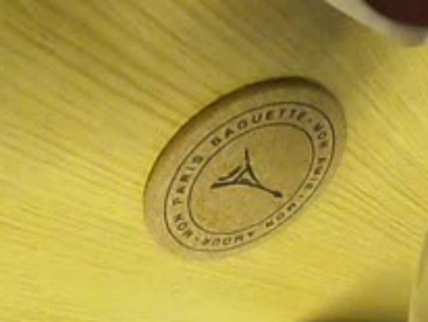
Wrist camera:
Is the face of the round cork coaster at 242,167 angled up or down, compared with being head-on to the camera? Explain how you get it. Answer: Normal (right, down, forward): [0.51, 0.49, -0.70]
Result: down
